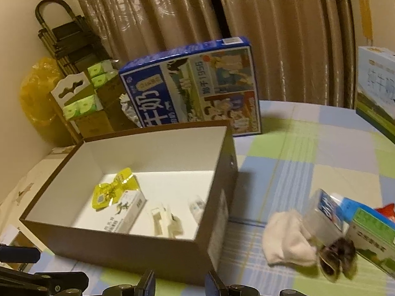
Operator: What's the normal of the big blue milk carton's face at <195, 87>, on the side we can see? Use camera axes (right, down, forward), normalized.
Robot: x=-0.05, y=0.58, z=-0.81
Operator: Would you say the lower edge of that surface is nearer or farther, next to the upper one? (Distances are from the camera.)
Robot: farther
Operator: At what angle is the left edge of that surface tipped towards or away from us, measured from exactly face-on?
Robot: 3 deg away from us
